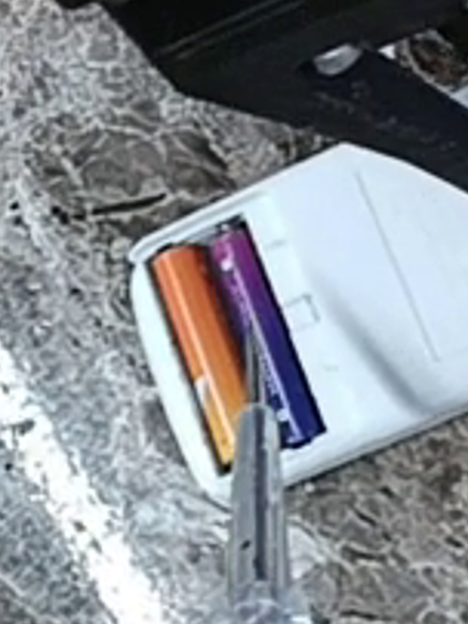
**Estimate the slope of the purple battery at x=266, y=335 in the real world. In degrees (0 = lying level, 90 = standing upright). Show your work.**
Ends: upper x=222, y=230; lower x=310, y=440
Axis, lower to upper (right, down, forward): [-0.36, -0.87, 0.34]
Up: [-0.30, -0.20, -0.93]
Result: 2 degrees

